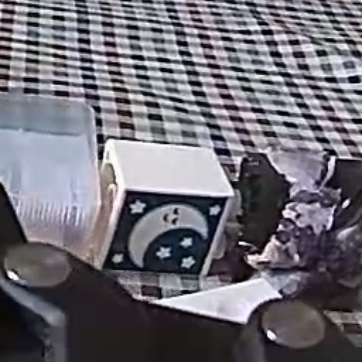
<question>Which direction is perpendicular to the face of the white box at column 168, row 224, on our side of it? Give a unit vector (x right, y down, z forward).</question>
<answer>(0.22, 0.49, -0.84)</answer>
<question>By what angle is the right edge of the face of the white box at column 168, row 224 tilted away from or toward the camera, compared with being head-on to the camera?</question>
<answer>14° away.</answer>
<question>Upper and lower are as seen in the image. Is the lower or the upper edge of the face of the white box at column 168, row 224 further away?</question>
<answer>Lower.</answer>
